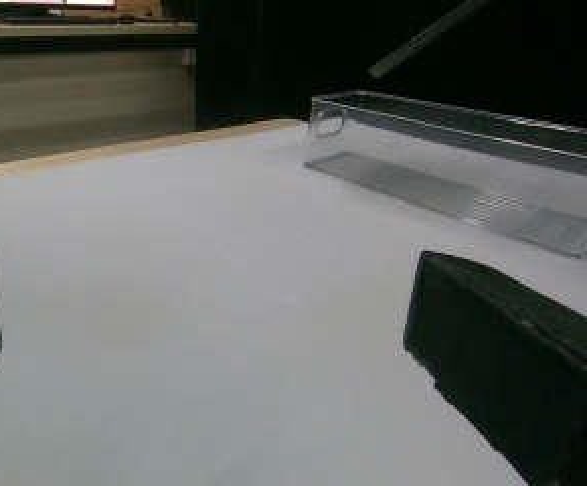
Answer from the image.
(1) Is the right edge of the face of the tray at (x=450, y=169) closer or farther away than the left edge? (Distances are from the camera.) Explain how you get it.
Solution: Normal (right, down, forward): x=-0.58, y=0.33, z=-0.74
Result: Closer.
